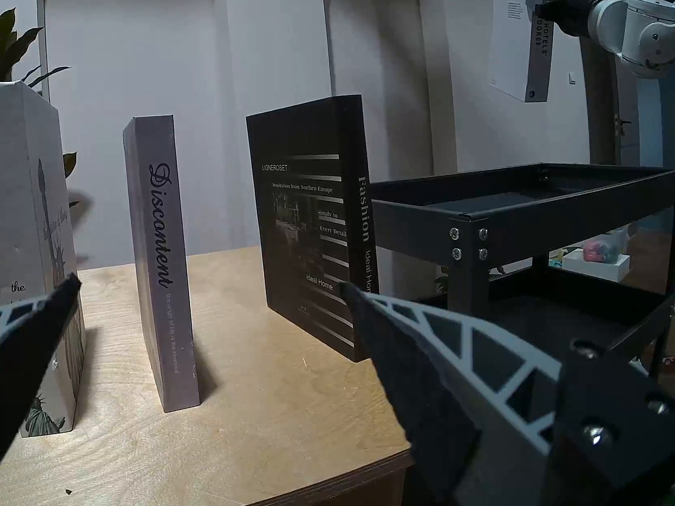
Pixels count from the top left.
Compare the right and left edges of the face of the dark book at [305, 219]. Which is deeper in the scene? left
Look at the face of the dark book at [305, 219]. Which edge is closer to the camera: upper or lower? upper
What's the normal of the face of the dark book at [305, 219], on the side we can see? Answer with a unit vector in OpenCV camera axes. (-0.77, 0.23, -0.59)
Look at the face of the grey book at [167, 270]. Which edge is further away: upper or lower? lower
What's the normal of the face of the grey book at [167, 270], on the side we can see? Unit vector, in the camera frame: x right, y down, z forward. (0.50, 0.22, -0.84)
